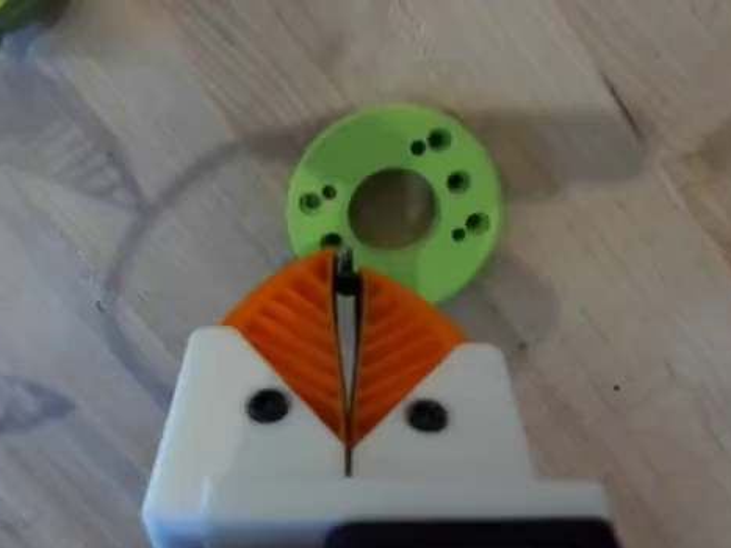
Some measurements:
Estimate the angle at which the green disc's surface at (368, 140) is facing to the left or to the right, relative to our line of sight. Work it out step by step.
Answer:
Normal (right, down, forward): [0.02, 0.22, -0.98]
Result: 1° right
